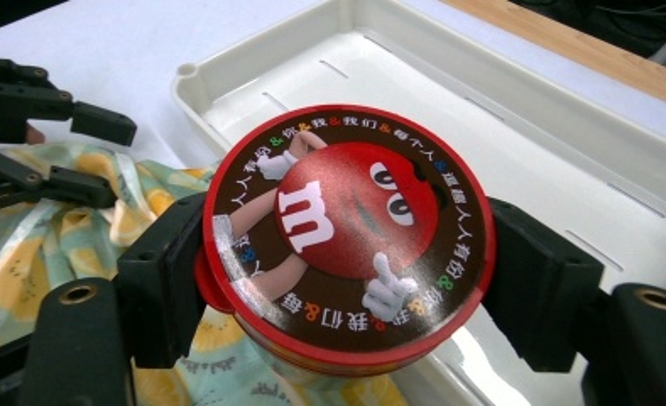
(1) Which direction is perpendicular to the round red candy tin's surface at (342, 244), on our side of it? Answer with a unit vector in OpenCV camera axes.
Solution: [0.09, -0.49, -0.87]
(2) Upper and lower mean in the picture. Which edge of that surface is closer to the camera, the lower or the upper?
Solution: lower
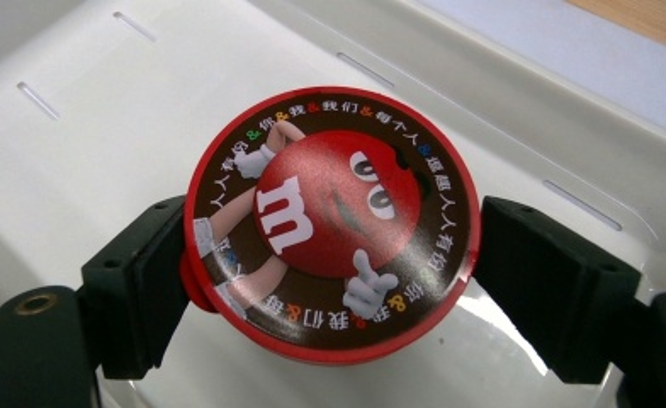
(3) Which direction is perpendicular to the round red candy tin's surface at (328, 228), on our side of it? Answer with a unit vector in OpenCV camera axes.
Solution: [0.06, -0.36, -0.93]
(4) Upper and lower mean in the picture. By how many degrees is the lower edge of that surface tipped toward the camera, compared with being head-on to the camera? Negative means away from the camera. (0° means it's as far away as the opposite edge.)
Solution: 17
